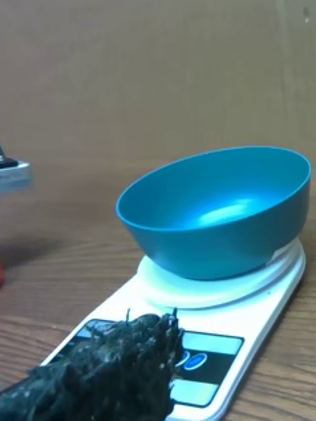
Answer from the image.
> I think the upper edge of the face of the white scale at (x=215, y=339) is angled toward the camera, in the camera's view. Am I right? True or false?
False.
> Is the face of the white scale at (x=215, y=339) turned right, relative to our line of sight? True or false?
False.
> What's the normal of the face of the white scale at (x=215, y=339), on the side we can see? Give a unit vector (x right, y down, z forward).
[-0.31, -0.83, -0.47]
